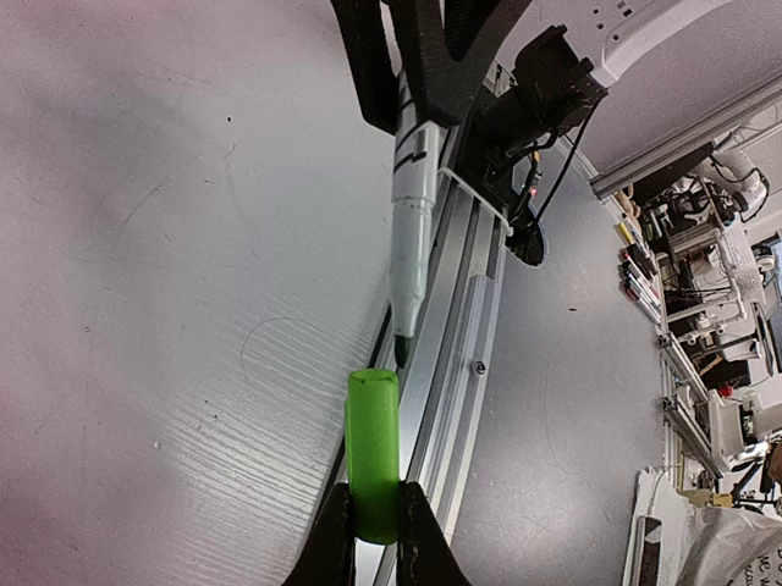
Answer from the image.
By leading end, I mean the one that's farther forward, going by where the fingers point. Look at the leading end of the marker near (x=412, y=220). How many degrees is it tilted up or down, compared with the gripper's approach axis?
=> up by 63°
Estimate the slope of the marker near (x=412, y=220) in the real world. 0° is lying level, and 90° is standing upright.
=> 22°
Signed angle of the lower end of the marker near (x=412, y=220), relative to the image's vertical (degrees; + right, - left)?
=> -3
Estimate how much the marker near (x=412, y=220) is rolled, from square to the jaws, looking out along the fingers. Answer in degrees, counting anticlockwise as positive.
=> -5
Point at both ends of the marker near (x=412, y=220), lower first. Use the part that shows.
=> (x=402, y=367) and (x=420, y=74)
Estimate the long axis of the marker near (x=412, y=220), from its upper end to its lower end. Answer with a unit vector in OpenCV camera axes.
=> [-0.07, 1.00, 0.00]
